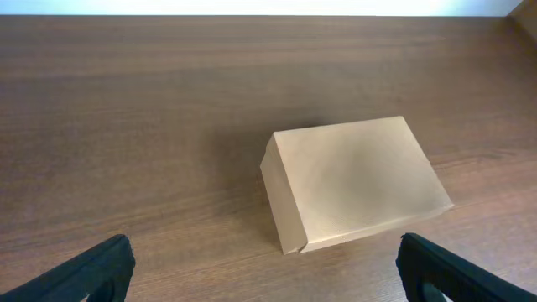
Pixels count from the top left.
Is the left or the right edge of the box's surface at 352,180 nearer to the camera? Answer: Left.
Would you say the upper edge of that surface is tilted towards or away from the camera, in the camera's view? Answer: Away.
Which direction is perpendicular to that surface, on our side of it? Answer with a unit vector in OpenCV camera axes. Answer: [0.19, -0.49, -0.85]
